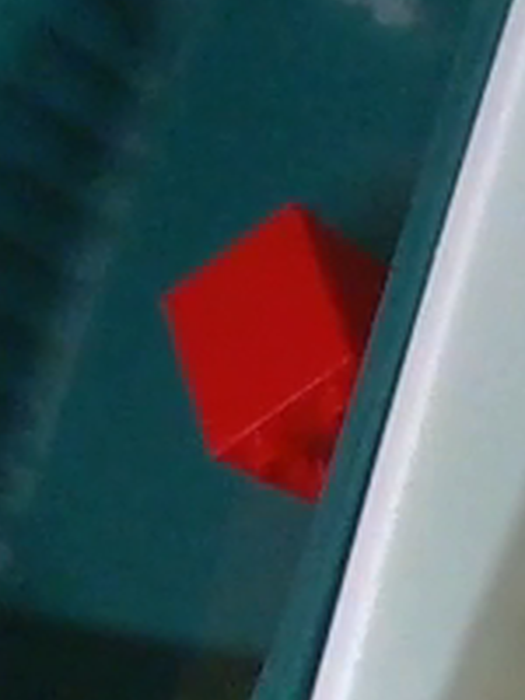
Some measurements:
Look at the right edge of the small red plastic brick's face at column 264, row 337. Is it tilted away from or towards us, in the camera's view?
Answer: towards
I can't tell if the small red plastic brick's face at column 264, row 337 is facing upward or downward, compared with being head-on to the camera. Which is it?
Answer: up
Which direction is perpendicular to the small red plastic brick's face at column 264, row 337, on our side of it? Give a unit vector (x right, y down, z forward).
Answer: x=-0.66, y=-0.38, z=-0.65
